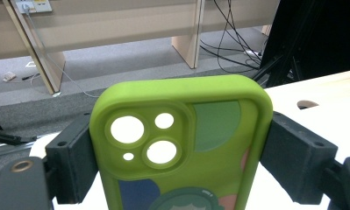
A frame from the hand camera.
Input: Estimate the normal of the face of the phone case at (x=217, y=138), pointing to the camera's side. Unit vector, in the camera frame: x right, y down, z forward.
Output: [0.18, 0.45, -0.88]
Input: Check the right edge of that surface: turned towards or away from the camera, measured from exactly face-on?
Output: Away from the camera.
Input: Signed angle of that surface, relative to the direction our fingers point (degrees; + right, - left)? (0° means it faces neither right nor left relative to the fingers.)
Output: 8
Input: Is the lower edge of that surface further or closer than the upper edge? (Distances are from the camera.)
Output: Further.
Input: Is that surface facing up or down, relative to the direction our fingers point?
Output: Down.
